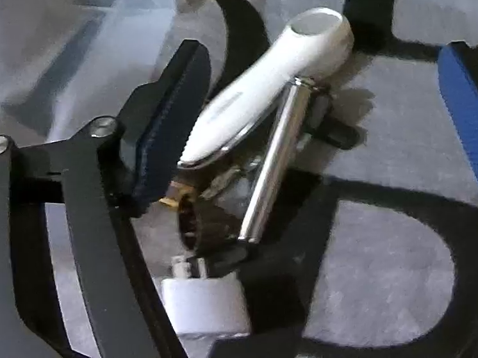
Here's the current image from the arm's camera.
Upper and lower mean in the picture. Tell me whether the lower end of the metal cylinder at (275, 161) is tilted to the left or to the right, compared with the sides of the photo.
Left.
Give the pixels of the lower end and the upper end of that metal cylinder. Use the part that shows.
(246, 243) and (304, 78)
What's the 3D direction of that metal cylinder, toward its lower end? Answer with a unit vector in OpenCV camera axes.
[-0.35, 0.94, -0.07]
